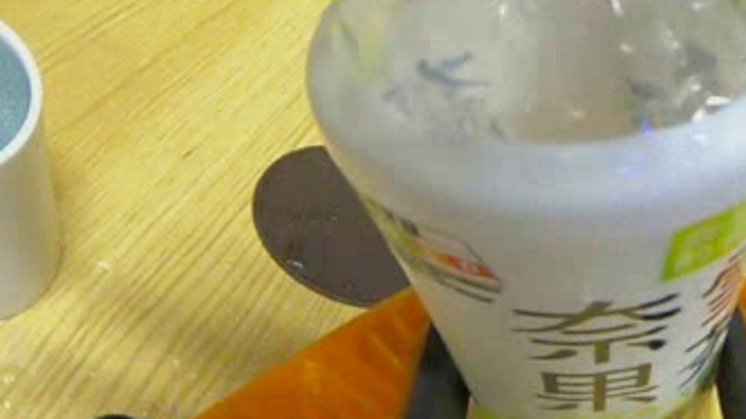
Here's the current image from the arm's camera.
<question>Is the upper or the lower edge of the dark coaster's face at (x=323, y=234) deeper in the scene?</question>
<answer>Upper</answer>
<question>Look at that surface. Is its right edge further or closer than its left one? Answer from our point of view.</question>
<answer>Further</answer>
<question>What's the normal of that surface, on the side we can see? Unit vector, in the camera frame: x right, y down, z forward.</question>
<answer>[0.28, -0.54, -0.80]</answer>
